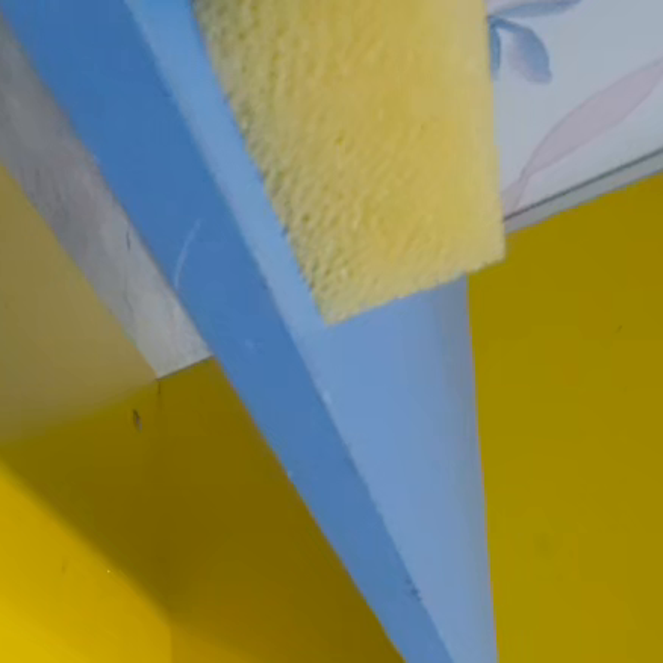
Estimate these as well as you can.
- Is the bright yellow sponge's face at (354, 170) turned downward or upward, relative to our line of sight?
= Downward.
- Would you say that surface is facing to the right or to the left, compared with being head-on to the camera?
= To the right.
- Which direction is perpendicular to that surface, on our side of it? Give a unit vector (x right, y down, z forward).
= [0.18, 0.82, -0.54]
